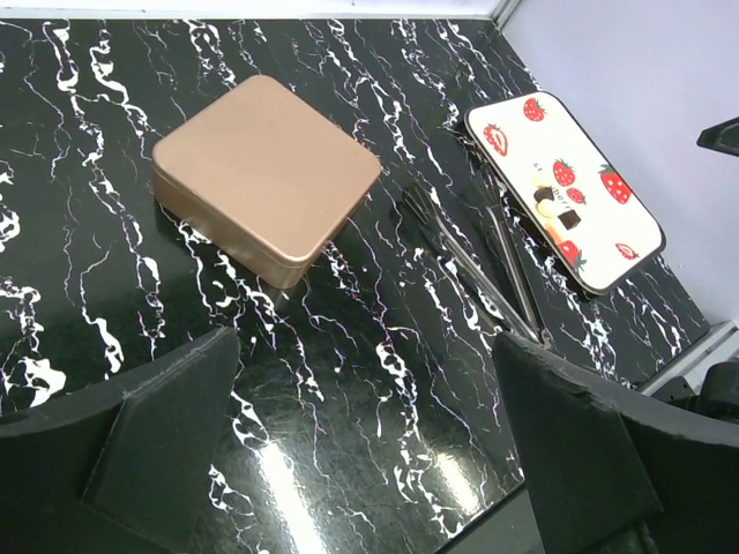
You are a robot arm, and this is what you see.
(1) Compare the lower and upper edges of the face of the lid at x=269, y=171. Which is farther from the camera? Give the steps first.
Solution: Normal (right, down, forward): x=0.37, y=-0.43, z=-0.83
Result: Upper
